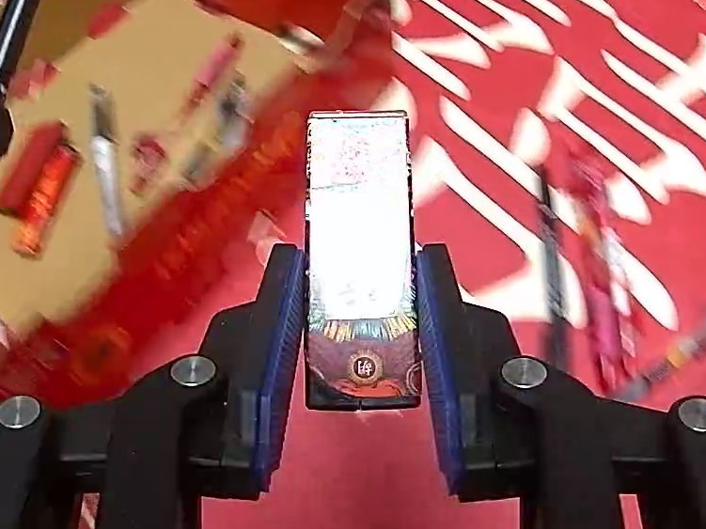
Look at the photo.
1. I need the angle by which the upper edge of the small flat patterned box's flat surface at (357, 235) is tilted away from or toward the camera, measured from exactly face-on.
away by 16°
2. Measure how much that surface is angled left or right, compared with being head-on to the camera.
left by 1°
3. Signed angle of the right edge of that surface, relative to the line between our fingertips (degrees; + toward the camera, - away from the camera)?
1
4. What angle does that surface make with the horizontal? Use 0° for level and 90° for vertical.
14°
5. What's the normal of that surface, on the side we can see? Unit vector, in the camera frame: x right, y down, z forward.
(-0.02, -0.23, -0.97)
